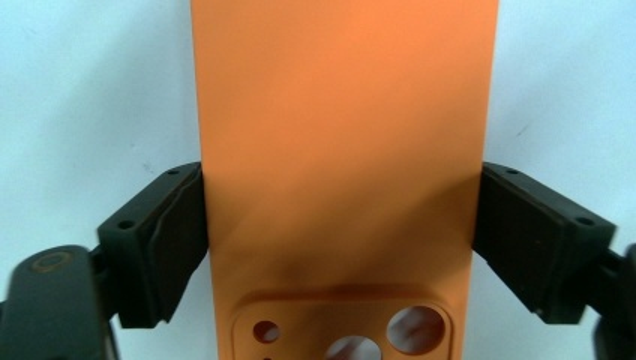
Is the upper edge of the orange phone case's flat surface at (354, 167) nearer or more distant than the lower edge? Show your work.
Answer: Normal (right, down, forward): [0.01, 0.21, -0.98]
Result: nearer
